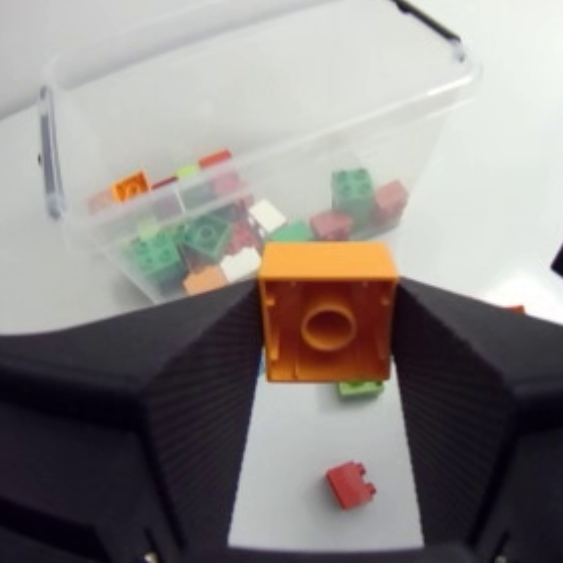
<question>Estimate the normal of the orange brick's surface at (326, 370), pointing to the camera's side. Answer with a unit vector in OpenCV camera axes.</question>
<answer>(-0.09, 0.45, -0.89)</answer>
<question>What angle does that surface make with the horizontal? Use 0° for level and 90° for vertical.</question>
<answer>54 degrees</answer>
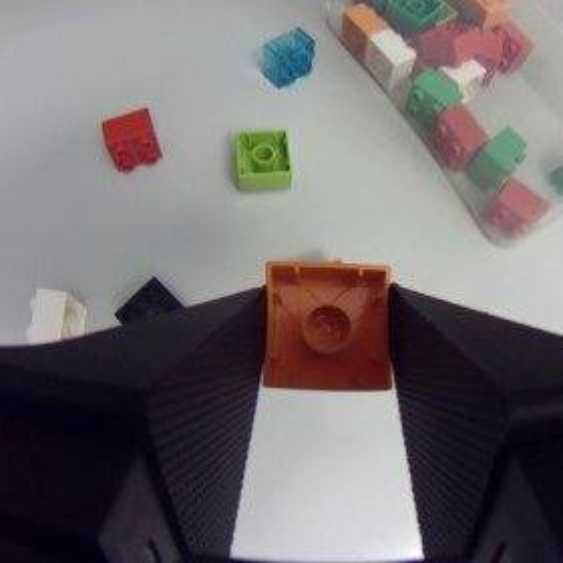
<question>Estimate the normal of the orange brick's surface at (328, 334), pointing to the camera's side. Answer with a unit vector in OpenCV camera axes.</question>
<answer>(-0.12, -0.05, -0.99)</answer>
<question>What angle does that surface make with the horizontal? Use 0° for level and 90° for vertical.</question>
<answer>16 degrees</answer>
